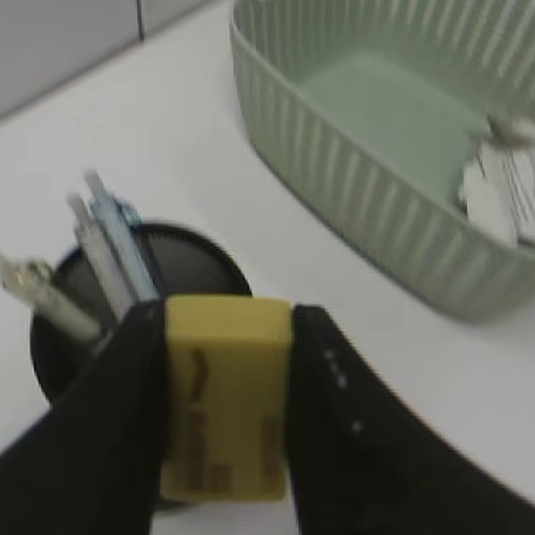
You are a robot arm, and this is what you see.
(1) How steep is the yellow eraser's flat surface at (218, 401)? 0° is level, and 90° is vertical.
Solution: 56°.
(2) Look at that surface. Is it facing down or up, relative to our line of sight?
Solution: Down.
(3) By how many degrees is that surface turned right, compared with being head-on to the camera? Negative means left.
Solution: 5
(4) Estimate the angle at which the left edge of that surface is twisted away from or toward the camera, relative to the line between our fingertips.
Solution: Toward by 4°.
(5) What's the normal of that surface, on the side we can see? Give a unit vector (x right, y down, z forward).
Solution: (0.13, 0.46, -0.88)
